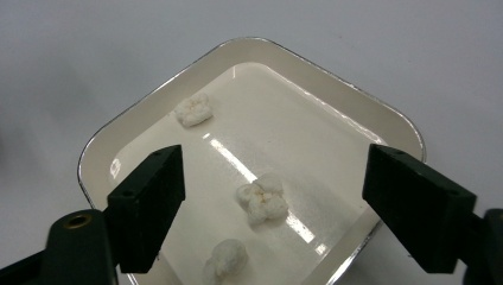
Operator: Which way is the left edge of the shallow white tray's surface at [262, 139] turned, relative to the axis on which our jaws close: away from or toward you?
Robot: away
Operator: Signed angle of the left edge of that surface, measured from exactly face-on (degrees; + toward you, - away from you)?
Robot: -8
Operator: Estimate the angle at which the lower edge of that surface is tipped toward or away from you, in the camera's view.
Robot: 33° toward
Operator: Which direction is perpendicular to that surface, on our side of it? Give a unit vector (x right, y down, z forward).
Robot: (-0.15, -0.53, -0.83)
